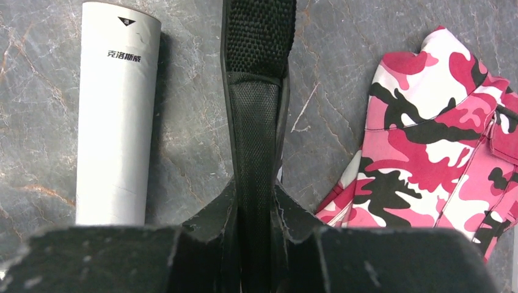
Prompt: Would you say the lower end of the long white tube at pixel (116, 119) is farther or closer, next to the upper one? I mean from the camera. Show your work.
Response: Ends: lower (111, 227); upper (122, 6)
Axis, upper to lower (right, down, forward): (-0.16, 0.97, 0.20)
Result: farther

